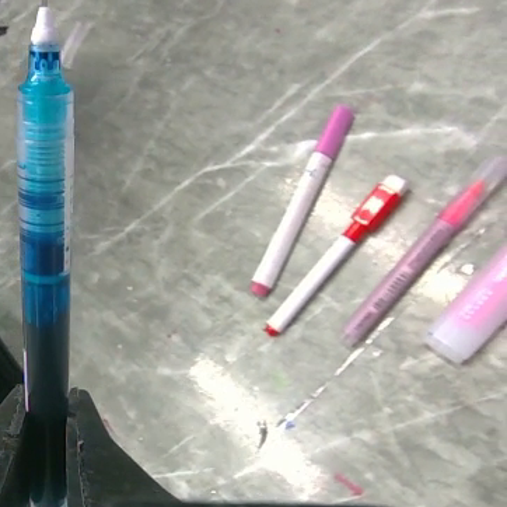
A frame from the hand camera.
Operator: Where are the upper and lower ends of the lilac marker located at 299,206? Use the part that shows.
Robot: 347,106 and 256,294
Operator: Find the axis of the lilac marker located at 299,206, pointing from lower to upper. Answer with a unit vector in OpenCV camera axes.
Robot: x=0.40, y=-0.91, z=0.13
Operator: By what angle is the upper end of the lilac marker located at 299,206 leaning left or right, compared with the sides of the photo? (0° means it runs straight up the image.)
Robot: right by 26 degrees
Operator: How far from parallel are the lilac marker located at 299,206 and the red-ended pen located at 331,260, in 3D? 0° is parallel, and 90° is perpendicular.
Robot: 16 degrees
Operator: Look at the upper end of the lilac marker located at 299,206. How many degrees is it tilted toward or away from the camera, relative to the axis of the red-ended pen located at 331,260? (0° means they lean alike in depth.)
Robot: away by 9 degrees
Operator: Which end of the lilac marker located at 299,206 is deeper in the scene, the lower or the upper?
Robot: upper
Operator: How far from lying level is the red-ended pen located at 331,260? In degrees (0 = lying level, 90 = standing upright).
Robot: 2 degrees
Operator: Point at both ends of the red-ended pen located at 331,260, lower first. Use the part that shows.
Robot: 268,333 and 401,178
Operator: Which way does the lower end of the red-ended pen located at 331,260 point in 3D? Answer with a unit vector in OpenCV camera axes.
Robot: x=-0.61, y=0.80, z=0.03
